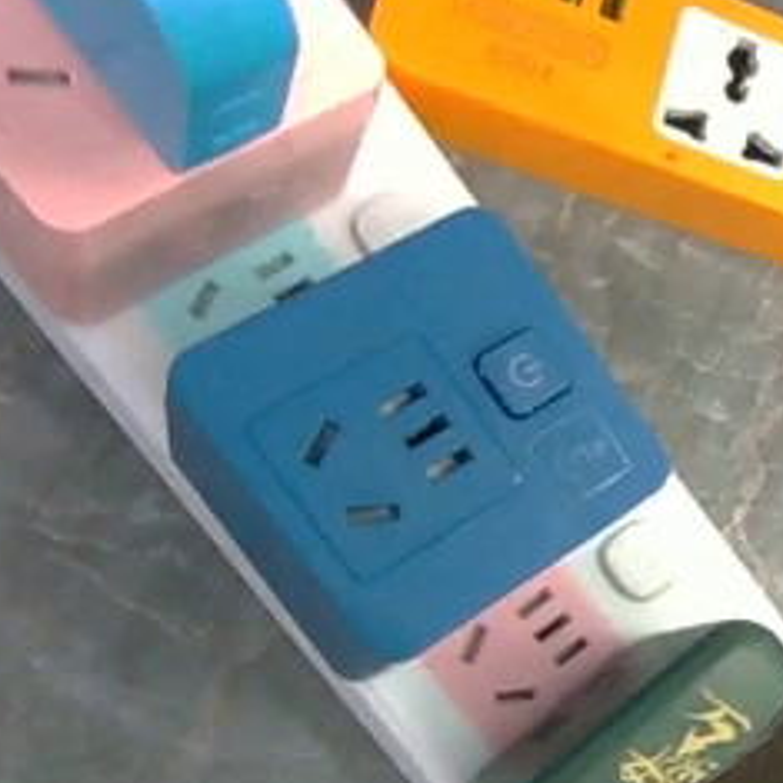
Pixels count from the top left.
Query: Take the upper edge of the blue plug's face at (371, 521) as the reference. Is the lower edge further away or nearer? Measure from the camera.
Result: Nearer
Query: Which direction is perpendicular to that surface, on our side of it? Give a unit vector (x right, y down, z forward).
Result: [0.12, -0.22, -0.97]
